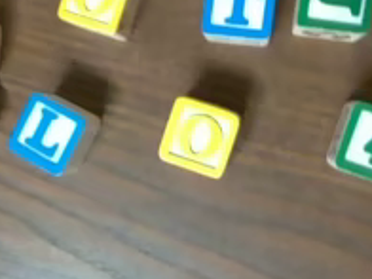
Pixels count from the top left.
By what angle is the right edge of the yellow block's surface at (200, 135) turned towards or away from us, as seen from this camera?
towards by 5 deg
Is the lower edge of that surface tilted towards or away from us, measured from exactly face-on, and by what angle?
away by 3 deg
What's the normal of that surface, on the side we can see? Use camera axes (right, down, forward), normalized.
[-0.12, 0.06, -0.99]
